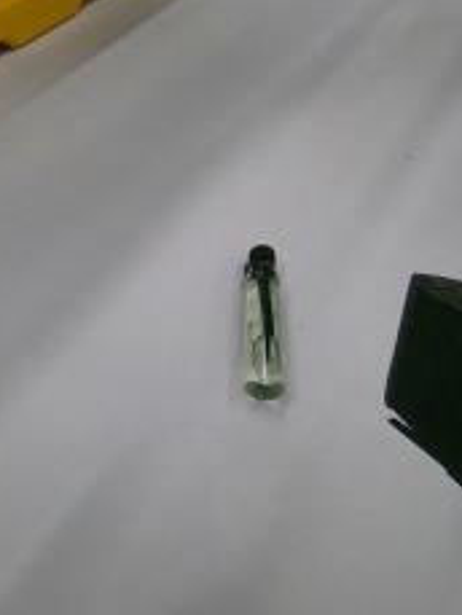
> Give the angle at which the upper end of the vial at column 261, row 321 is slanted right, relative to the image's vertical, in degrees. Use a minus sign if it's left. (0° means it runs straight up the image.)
-1
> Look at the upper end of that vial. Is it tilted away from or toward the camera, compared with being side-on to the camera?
Away
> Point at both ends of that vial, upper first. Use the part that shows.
column 260, row 245 and column 263, row 399
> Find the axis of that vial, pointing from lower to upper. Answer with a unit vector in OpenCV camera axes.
(0.02, -0.80, 0.60)
